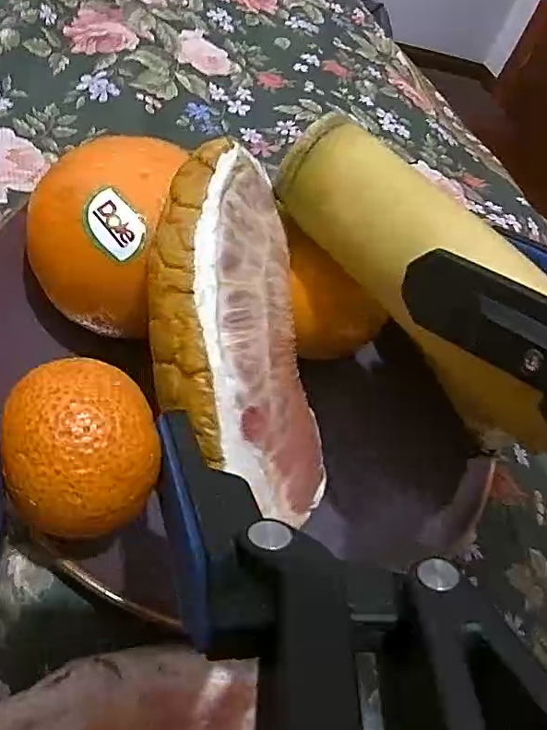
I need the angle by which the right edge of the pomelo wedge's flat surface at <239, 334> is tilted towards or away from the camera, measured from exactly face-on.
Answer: 45 deg away
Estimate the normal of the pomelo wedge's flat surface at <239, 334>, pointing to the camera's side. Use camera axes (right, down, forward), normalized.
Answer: [0.74, -0.04, -0.67]
